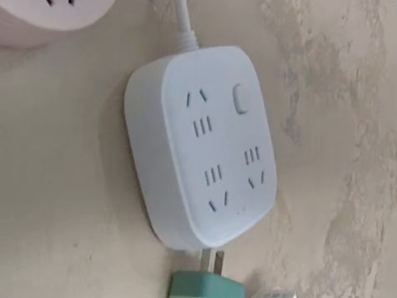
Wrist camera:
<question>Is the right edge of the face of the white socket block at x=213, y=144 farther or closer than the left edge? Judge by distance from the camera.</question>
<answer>Farther.</answer>
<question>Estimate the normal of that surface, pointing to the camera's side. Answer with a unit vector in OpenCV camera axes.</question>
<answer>(0.78, -0.13, -0.61)</answer>
